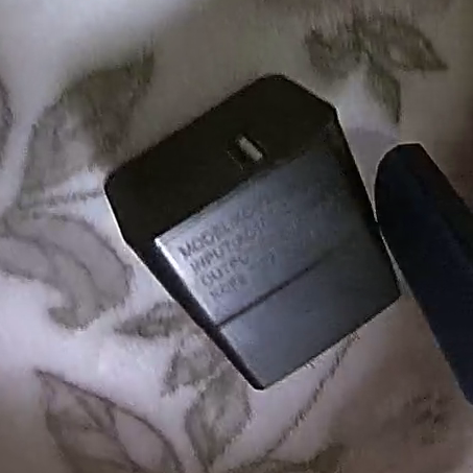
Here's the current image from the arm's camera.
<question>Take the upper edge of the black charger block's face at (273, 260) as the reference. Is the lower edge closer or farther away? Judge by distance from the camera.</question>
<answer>farther away</answer>
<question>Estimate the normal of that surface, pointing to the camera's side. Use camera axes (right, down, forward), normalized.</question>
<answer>(0.30, 0.50, -0.81)</answer>
